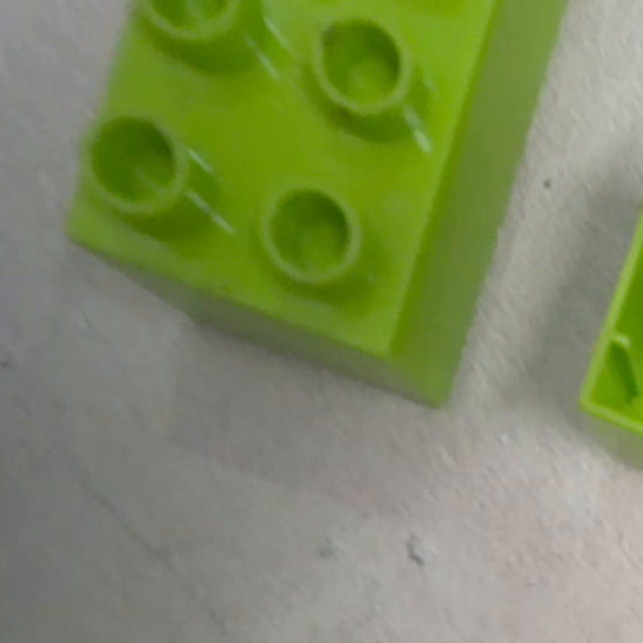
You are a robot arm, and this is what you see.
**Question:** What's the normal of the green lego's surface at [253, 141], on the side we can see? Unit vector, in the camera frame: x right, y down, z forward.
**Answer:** x=-0.39, y=-0.30, z=-0.87

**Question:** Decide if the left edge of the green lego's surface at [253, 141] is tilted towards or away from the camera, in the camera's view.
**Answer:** Away from the camera.

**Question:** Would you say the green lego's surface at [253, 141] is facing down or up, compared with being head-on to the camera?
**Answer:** Up.

